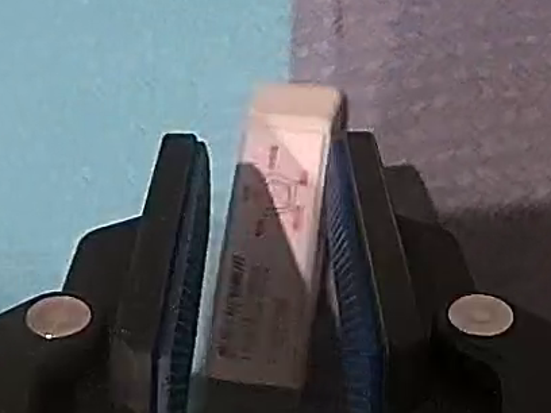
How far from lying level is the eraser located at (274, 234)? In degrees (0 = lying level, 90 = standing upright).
0°
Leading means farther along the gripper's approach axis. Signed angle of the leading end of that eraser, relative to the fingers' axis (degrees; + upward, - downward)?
47
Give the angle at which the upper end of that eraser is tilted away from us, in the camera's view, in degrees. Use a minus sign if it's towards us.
8
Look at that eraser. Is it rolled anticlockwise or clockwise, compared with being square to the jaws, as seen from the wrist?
clockwise
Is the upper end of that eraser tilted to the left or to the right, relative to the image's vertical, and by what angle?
to the right by 8°
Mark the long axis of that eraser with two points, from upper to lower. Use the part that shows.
(296, 82) and (251, 385)
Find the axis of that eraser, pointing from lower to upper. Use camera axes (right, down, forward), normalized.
x=0.14, y=-0.98, z=0.17
